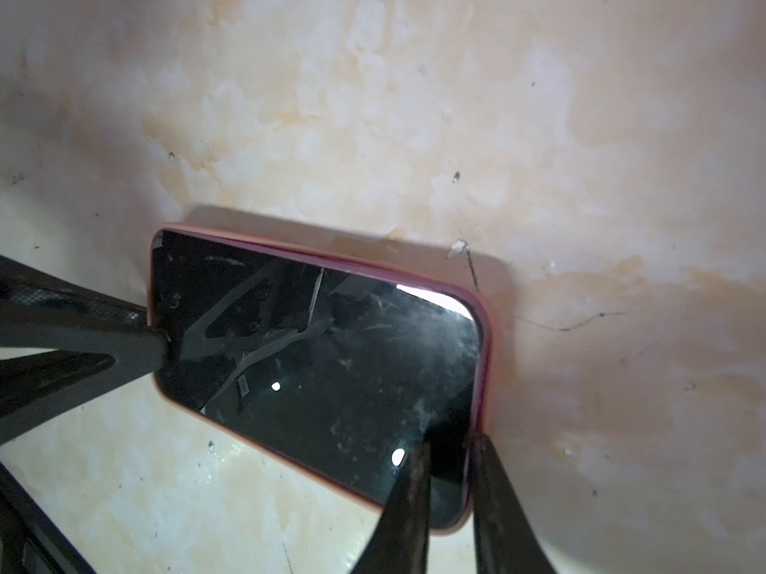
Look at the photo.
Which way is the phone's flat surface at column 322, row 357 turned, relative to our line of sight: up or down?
down
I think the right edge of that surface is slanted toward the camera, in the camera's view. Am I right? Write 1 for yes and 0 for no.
1
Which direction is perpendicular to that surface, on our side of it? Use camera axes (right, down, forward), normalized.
(-0.53, 0.12, -0.84)
